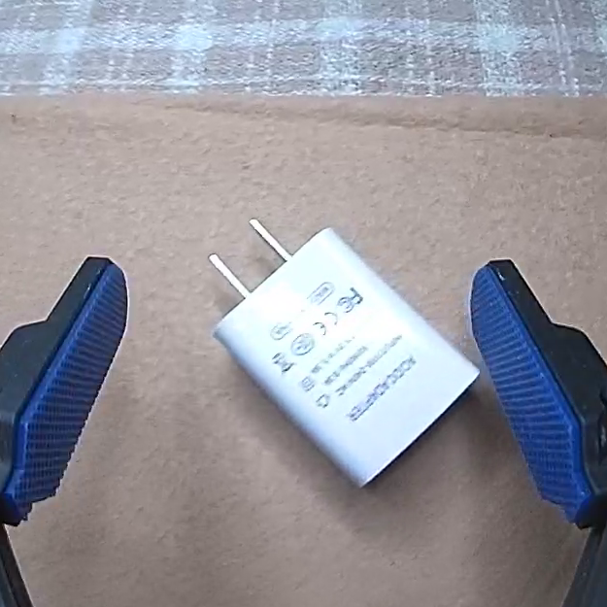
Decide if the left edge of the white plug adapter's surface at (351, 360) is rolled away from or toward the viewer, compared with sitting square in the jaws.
Away.
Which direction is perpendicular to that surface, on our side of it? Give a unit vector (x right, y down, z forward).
[-0.15, -0.20, -0.97]
